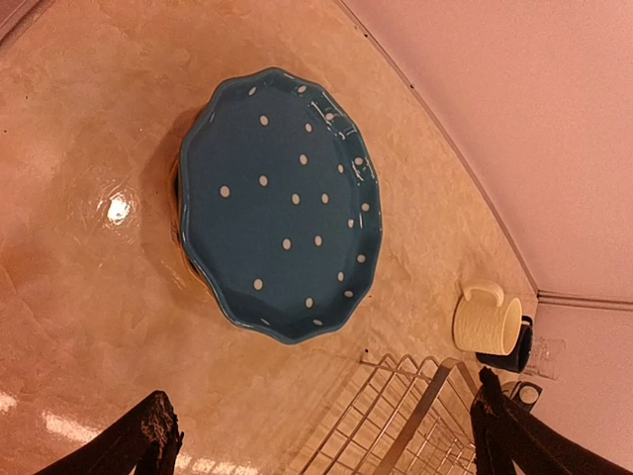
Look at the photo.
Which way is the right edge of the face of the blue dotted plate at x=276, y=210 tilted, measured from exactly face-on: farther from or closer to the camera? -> farther from the camera
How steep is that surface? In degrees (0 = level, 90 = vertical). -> 10°
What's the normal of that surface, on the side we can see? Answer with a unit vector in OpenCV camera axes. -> (0.75, -0.04, -0.66)
